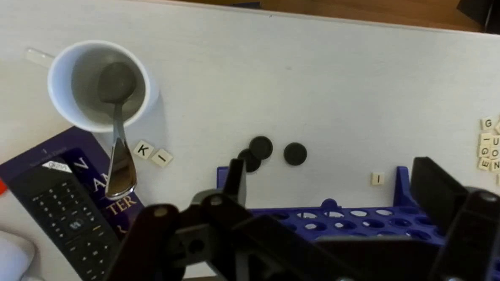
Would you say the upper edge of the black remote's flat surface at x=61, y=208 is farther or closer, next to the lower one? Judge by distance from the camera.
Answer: closer
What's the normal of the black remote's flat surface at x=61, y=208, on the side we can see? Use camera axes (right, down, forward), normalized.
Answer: [0.19, 0.16, -0.97]
